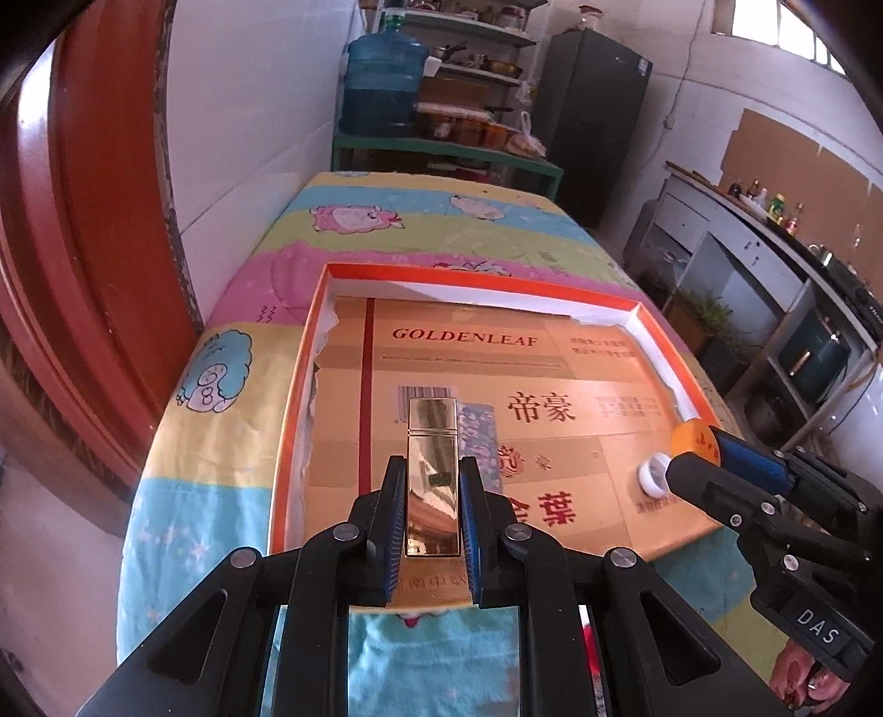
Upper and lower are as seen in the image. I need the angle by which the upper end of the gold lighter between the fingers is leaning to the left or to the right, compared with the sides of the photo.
1° left
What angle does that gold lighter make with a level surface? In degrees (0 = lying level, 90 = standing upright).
11°
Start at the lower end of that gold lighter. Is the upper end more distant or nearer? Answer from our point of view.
more distant
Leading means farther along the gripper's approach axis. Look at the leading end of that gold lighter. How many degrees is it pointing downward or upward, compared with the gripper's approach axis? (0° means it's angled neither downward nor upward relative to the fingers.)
43° up
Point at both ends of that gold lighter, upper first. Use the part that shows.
(431,398) and (434,557)
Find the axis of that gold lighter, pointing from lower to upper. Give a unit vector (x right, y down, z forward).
x=-0.03, y=-0.82, z=0.58
